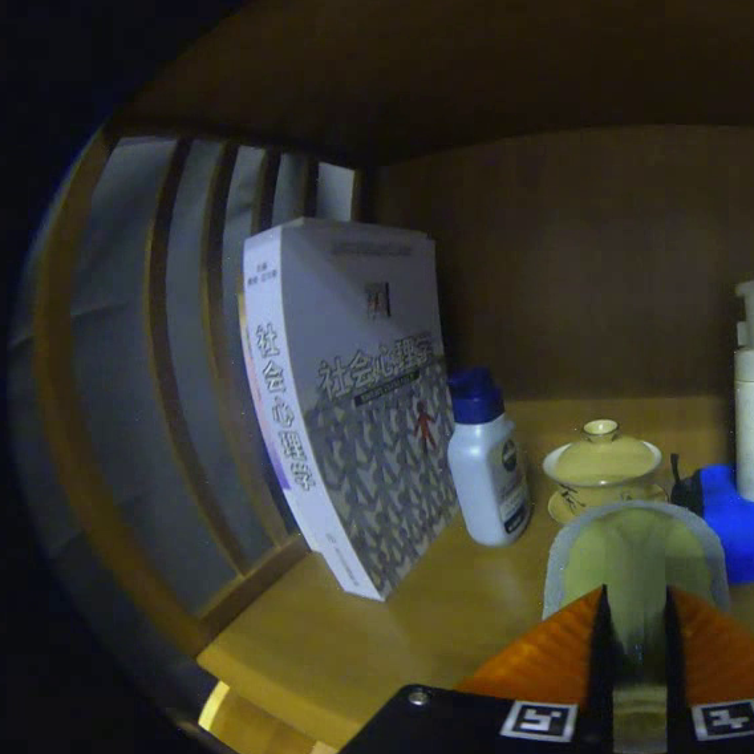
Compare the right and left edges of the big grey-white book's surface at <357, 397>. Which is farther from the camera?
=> Right.
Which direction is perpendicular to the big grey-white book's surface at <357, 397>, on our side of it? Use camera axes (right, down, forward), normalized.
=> (0.79, -0.06, -0.61)
